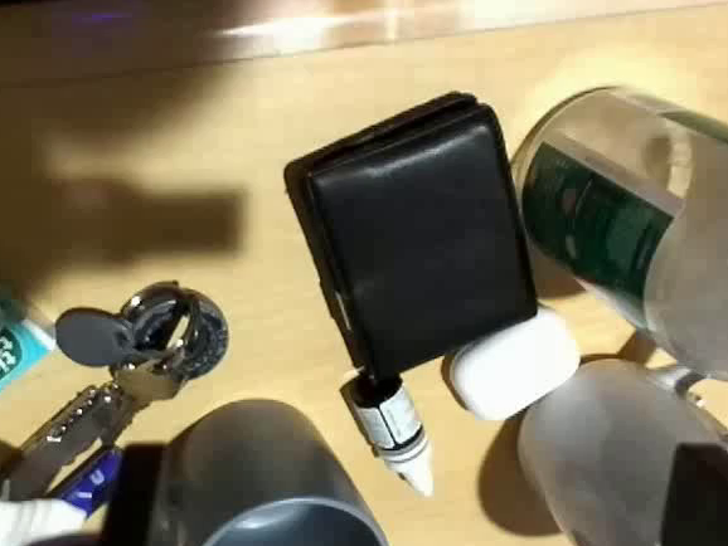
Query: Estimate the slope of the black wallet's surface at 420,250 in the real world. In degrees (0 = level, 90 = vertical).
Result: 2 degrees.
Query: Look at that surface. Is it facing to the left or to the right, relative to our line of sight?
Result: Right.
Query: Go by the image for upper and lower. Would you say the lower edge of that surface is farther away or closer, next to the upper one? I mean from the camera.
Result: Farther away.
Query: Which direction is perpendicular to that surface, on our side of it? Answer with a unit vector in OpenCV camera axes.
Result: [0.31, 0.40, -0.86]
